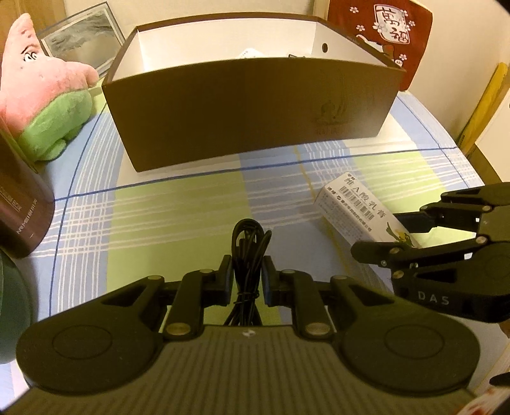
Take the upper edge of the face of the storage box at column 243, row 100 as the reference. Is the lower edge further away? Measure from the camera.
yes
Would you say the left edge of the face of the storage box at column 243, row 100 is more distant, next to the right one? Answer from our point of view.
no
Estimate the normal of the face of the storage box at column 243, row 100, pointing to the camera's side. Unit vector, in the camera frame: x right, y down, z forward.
[0.27, 0.83, -0.48]
